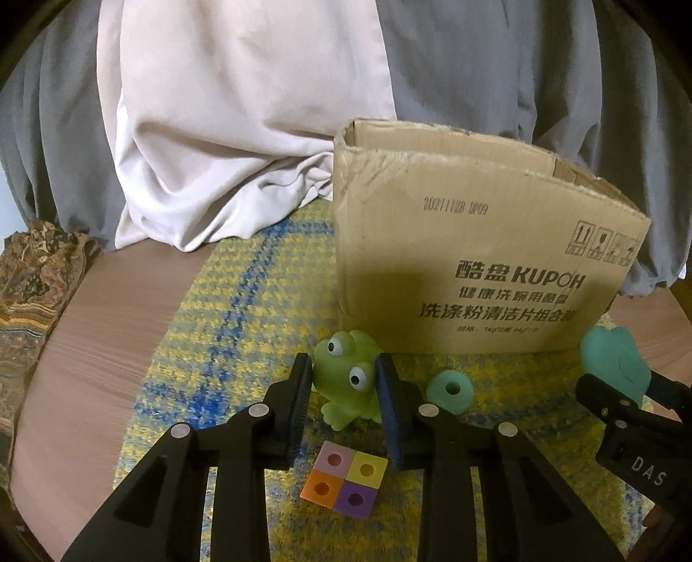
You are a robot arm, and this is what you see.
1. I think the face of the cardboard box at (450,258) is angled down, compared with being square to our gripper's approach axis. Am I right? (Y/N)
Y
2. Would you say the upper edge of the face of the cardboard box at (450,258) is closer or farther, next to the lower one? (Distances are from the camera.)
Closer
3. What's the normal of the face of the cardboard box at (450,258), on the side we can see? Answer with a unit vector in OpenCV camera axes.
[-0.09, 0.66, -0.75]
